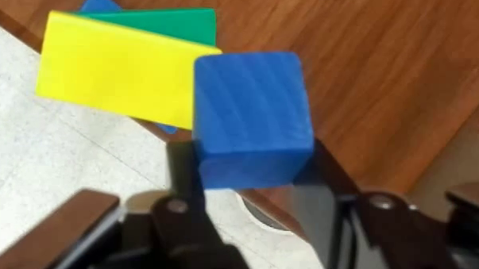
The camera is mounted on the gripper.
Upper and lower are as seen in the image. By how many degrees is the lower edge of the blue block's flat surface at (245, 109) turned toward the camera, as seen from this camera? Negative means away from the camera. 29
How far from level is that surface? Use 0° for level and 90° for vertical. 41 degrees
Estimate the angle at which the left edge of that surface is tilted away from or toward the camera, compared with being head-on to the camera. 6 degrees toward the camera
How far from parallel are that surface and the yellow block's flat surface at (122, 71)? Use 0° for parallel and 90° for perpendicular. 41 degrees
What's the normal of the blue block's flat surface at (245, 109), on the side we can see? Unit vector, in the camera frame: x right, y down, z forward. [0.08, -0.45, -0.89]
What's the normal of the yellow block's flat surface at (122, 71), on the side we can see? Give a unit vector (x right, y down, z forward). [0.19, 0.23, -0.95]
